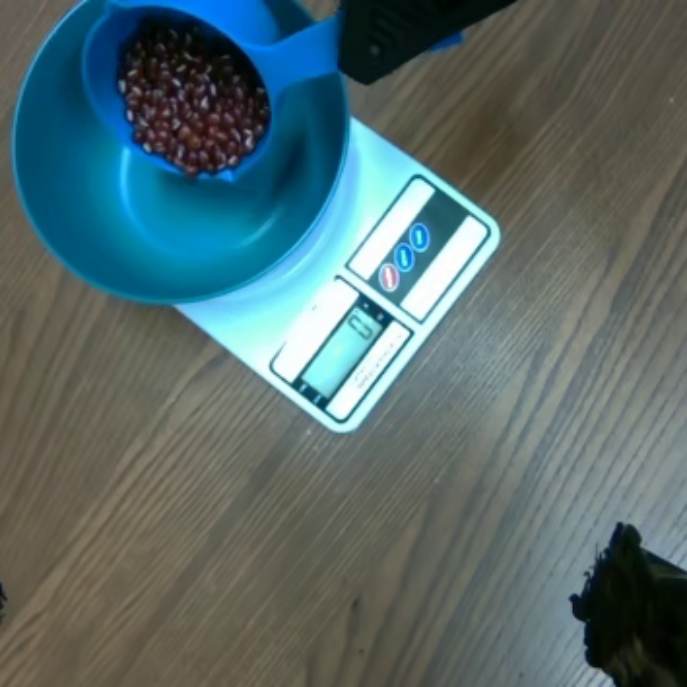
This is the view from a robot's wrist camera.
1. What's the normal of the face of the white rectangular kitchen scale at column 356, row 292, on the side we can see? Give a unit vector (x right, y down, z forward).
x=-0.03, y=-0.02, z=-1.00
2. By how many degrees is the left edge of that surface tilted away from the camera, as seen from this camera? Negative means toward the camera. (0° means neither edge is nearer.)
1
